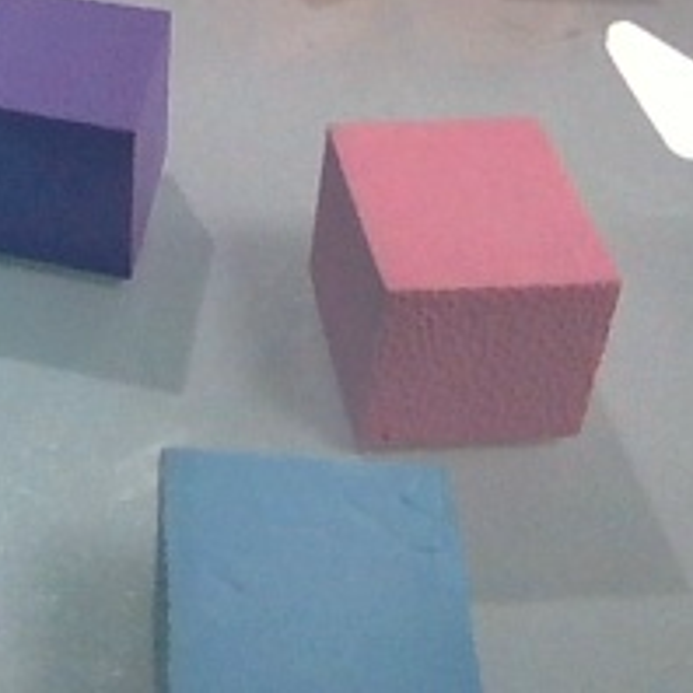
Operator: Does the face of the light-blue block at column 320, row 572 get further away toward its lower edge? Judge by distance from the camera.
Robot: no
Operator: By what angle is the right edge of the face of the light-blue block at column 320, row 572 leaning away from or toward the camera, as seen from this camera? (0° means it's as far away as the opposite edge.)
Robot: away by 8°
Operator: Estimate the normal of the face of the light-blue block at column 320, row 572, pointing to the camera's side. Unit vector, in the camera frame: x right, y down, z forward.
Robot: (0.12, -0.65, -0.75)
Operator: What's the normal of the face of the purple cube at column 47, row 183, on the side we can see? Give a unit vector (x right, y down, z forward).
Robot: (-0.10, 0.77, -0.63)
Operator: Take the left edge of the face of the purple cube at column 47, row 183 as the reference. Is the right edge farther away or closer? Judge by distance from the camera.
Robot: closer
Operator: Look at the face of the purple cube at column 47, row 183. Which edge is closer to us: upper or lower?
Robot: upper
